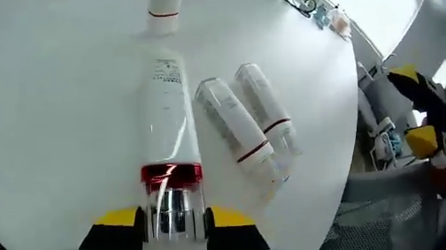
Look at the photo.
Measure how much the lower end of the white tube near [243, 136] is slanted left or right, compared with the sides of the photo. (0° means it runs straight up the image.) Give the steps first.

Ends: lower [279, 193]; upper [202, 81]
Result: right by 34 degrees

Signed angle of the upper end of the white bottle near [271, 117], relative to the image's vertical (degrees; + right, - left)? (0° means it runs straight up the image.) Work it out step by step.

Ends: upper [241, 65]; lower [296, 171]
Result: -28

